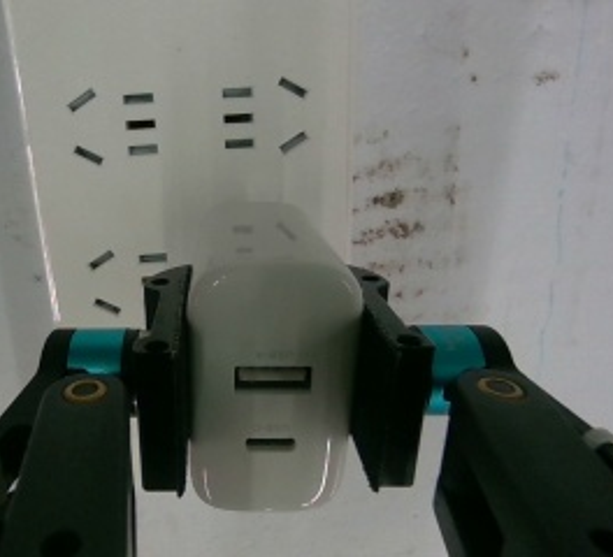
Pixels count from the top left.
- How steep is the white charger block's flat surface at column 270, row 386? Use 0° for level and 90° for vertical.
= 1°
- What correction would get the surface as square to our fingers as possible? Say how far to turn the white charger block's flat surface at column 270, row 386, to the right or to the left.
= Turn it left by 1°
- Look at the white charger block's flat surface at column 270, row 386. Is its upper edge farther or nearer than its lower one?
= Nearer
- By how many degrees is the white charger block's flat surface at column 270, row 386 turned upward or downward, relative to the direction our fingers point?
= Up by 2°
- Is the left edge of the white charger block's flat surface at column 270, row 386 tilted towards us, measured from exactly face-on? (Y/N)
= Y
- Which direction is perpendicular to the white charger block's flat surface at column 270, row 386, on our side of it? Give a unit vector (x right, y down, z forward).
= (0.20, 0.28, -0.94)
